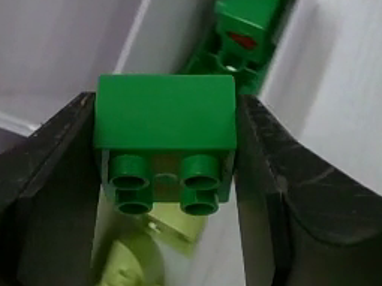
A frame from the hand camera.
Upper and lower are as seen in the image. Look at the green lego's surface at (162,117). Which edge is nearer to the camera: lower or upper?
lower
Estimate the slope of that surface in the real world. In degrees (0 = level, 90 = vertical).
31 degrees
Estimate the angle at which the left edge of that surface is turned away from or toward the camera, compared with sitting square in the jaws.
toward by 1 degree
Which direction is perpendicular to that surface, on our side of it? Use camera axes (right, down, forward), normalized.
x=0.01, y=-0.41, z=-0.91
